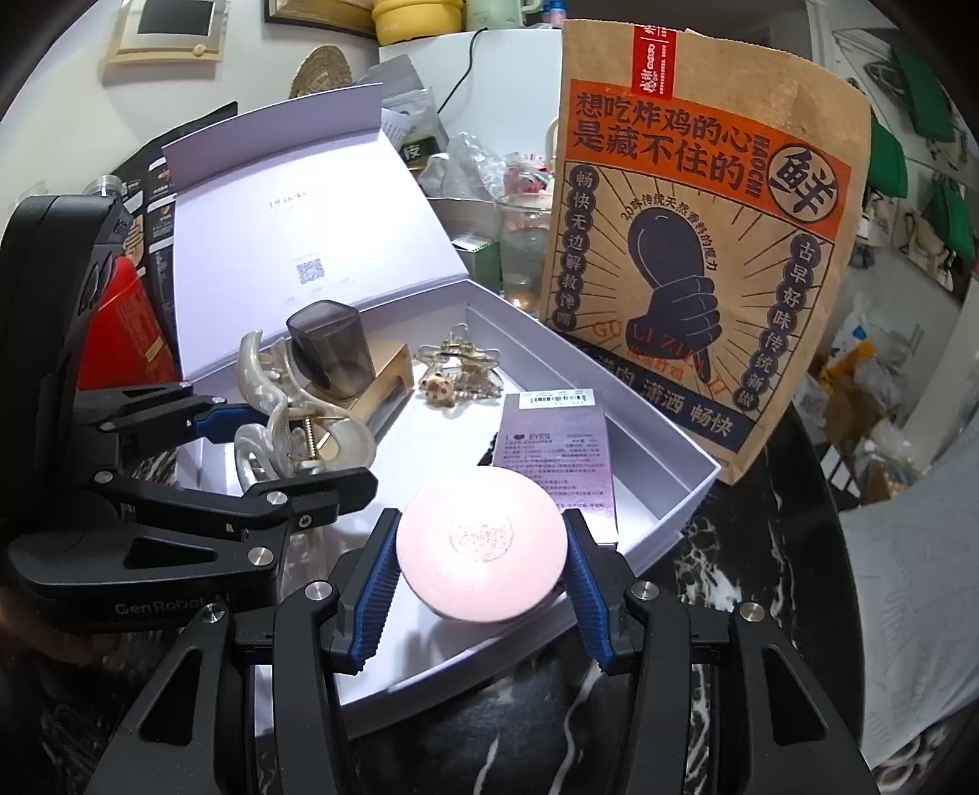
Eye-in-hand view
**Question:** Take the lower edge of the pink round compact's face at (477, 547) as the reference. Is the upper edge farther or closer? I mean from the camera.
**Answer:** Farther

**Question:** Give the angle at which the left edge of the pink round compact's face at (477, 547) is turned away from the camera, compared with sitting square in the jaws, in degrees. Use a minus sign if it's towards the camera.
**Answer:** 0

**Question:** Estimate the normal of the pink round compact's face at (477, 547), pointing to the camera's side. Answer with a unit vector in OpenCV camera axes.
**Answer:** [0.01, -0.68, -0.73]

